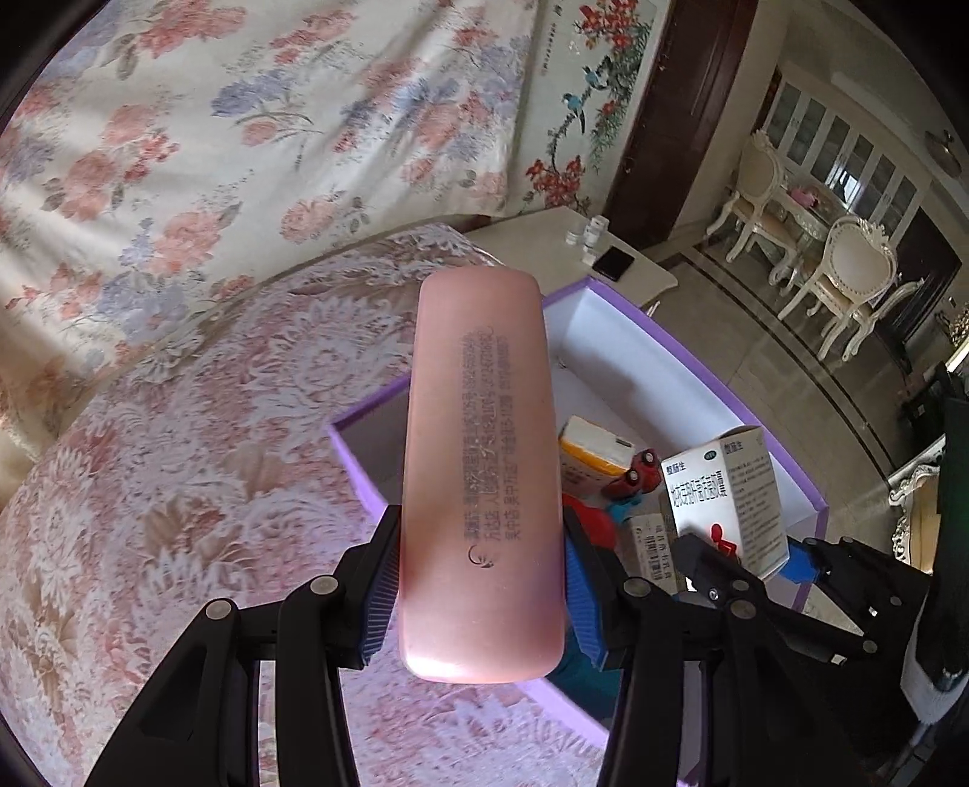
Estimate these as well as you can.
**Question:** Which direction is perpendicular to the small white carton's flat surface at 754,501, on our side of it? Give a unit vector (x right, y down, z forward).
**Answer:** x=0.23, y=-0.37, z=-0.90

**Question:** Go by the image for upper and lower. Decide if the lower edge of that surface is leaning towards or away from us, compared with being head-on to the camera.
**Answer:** Towards.

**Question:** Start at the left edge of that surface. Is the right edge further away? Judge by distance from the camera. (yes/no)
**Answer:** Yes.

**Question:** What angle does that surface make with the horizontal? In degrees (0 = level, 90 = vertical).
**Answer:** 15°.

